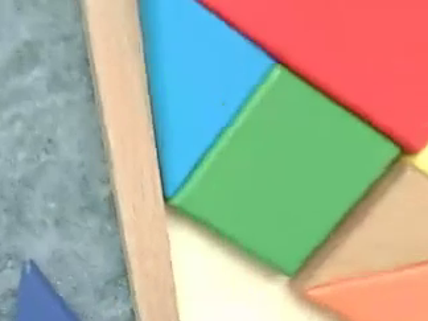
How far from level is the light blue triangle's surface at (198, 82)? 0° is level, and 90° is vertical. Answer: 2°
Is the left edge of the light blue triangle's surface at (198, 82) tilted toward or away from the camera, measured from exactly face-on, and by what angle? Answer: toward by 13°
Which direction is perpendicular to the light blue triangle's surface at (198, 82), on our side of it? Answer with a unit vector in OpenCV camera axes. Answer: (0.26, 0.14, -0.96)
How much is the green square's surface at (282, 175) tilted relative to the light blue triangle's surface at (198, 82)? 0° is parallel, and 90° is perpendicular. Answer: 1°
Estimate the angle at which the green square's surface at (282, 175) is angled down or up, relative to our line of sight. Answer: down by 11°
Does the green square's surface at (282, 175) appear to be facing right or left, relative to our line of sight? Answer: right
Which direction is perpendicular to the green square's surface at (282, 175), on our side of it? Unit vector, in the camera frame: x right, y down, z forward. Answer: (0.27, 0.15, -0.95)
